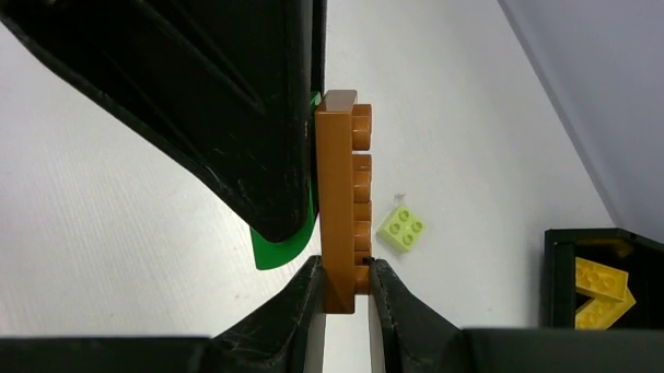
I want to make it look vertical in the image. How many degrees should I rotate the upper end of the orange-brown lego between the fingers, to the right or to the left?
turn it to the right by 2 deg
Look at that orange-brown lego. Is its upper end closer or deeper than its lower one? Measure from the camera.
closer
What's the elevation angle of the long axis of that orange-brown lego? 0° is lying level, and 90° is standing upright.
33 deg
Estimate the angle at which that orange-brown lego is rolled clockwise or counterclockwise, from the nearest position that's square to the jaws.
counterclockwise by 1 deg
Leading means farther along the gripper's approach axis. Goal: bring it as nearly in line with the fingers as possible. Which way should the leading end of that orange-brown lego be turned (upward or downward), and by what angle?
turn it downward by 61 deg
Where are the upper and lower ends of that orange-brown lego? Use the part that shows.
(340, 91) and (348, 313)
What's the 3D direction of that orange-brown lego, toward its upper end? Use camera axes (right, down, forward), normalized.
[-0.04, -0.95, -0.30]
